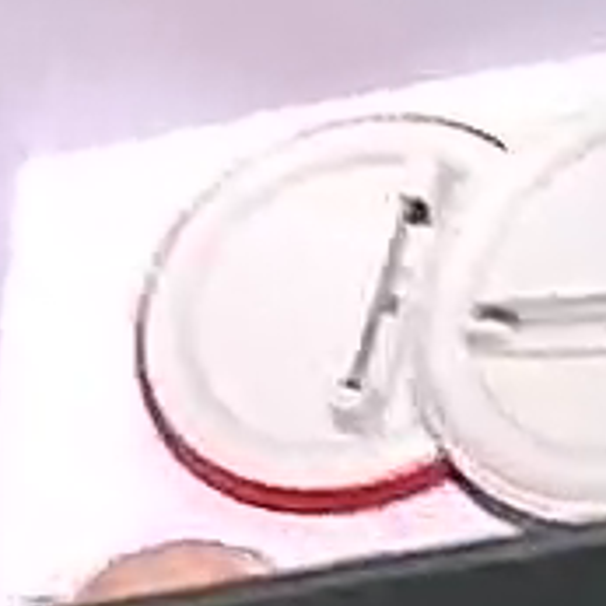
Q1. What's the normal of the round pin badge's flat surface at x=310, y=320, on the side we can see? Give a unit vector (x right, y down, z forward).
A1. x=-0.28, y=-0.59, z=-0.76

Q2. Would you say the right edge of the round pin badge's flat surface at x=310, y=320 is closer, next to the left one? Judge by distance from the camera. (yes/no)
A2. Yes.

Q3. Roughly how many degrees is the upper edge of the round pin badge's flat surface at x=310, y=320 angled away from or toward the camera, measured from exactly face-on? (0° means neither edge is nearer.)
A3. Away by 37 degrees.

